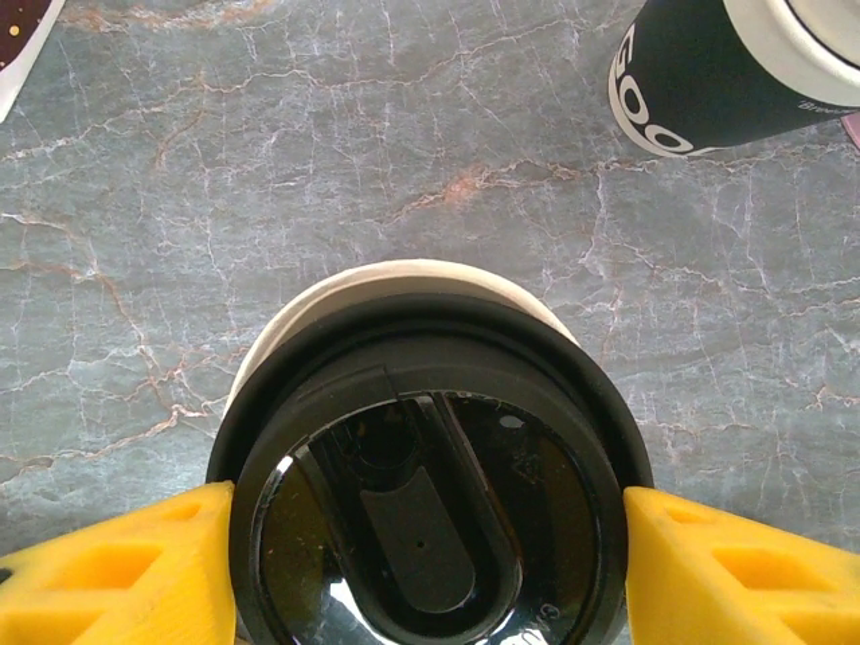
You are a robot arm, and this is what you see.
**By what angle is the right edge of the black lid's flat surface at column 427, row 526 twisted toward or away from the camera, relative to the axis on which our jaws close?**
3° away.

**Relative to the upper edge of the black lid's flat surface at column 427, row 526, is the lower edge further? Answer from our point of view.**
Yep.

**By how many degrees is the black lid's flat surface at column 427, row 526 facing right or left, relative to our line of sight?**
2° right.

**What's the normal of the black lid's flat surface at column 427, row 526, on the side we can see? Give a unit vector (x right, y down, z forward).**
x=0.03, y=0.13, z=-0.99

